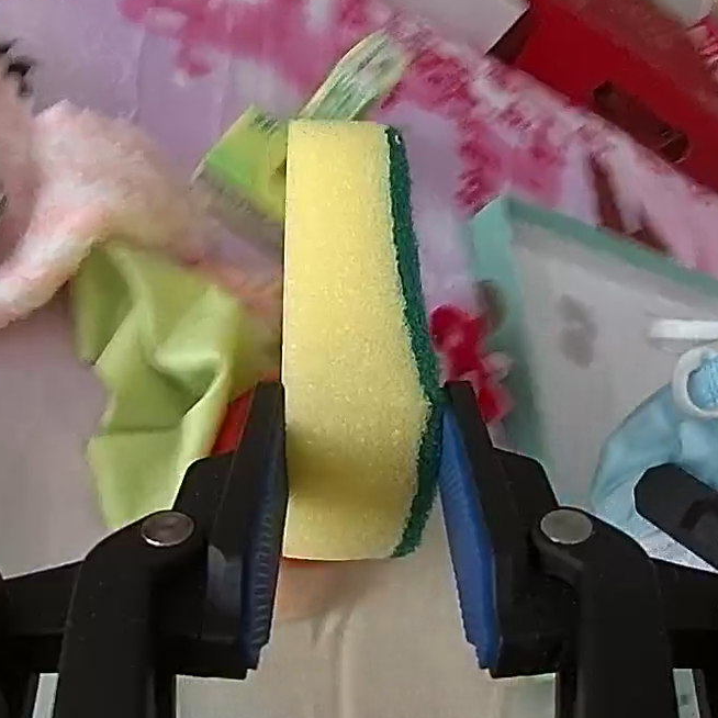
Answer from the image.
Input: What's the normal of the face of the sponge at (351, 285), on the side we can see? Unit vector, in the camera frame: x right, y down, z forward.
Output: x=0.05, y=-0.42, z=-0.91
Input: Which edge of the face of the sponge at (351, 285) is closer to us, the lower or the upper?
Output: The lower edge
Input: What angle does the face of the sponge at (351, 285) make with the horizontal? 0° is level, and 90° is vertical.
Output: 28 degrees
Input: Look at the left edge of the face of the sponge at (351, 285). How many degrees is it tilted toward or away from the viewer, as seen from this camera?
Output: 3 degrees toward the viewer
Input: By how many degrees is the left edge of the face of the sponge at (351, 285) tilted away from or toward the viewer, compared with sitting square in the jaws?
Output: 2 degrees toward the viewer
